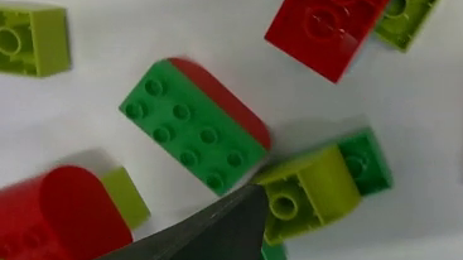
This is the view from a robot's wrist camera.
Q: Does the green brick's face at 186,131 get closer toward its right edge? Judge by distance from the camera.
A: yes
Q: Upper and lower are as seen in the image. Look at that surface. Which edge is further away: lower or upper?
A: lower
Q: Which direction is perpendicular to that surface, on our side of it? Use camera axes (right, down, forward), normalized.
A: x=-0.39, y=0.27, z=-0.88
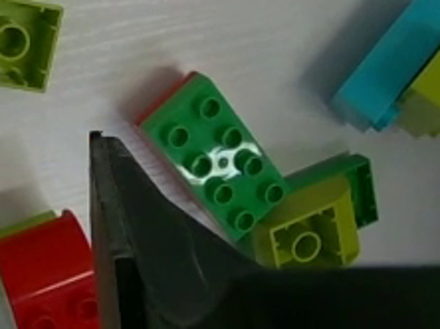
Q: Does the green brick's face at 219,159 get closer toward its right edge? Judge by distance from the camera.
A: no
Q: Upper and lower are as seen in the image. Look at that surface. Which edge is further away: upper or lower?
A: lower
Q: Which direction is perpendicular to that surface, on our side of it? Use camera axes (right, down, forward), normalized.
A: x=0.43, y=0.35, z=-0.83
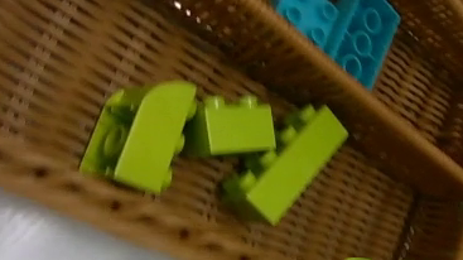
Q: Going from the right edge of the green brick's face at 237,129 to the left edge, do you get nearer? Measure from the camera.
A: yes
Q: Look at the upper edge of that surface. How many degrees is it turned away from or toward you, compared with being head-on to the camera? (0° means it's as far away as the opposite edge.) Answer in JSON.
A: {"direction": "away", "degrees": 7}
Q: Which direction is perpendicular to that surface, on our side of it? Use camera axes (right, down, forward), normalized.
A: x=0.40, y=-0.12, z=-0.91
